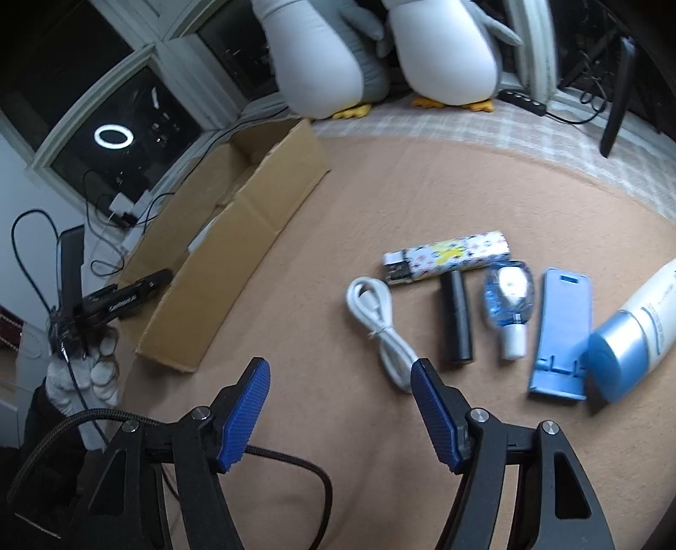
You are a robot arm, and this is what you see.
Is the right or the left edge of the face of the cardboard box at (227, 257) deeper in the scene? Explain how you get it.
Normal (right, down, forward): [0.79, 0.33, -0.52]
Result: Right.
